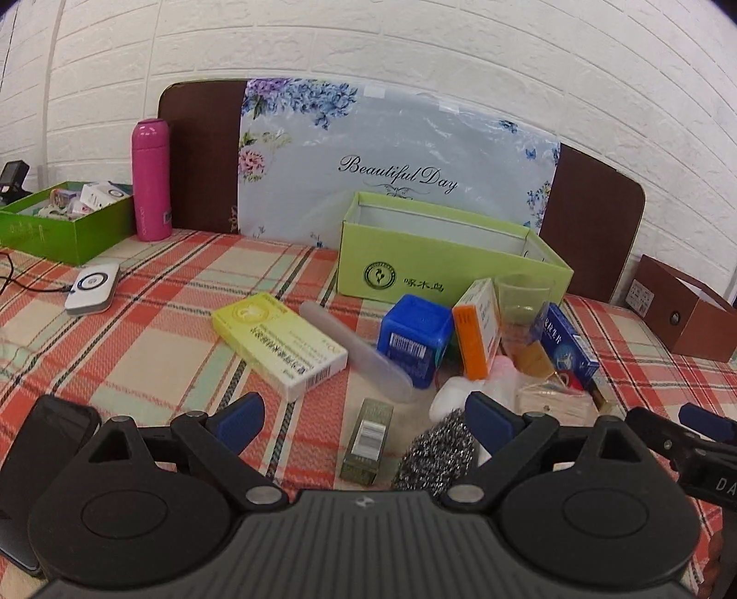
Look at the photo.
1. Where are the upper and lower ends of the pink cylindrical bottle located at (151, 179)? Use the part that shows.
(149, 119) and (156, 240)
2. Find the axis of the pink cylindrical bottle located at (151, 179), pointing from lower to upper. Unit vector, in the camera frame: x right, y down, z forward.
x=0.15, y=-0.84, z=-0.53
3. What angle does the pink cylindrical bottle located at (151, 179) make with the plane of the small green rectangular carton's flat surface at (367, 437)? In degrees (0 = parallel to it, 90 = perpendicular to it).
83 deg.
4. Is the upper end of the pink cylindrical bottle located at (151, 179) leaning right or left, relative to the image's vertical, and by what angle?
3 deg left.
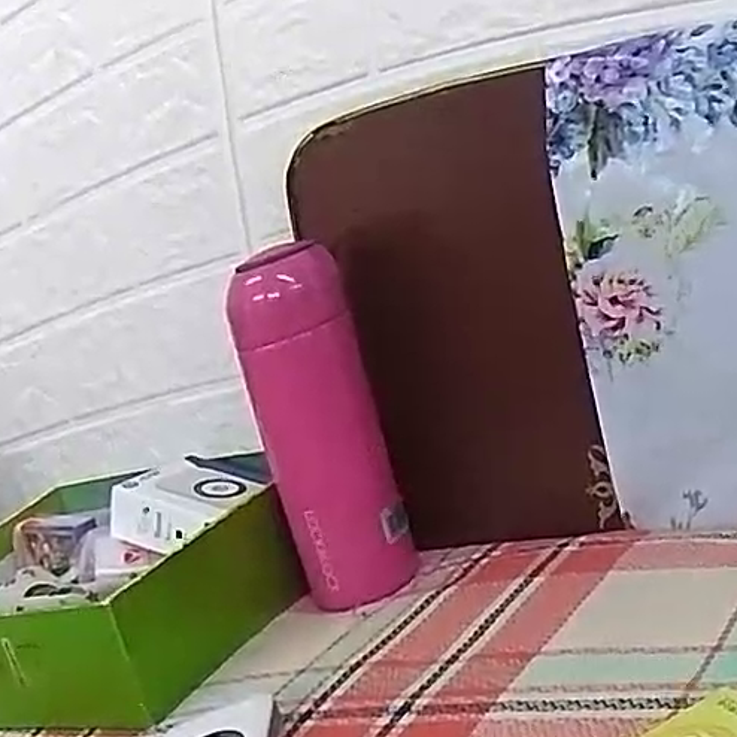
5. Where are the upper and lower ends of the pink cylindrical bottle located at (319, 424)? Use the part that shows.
(276, 247) and (371, 600)
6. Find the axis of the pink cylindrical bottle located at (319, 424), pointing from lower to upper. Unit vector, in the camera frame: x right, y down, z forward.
x=-0.27, y=-0.95, z=-0.18
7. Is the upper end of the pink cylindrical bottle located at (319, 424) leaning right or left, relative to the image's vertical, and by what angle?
15 deg left.
